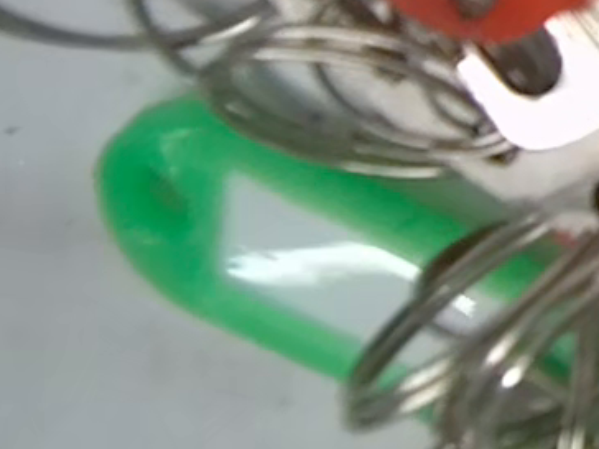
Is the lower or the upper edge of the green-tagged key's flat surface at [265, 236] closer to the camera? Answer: Upper.
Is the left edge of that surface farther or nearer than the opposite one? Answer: Farther.
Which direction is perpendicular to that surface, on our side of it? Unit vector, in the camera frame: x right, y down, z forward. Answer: (-0.65, 0.45, -0.61)
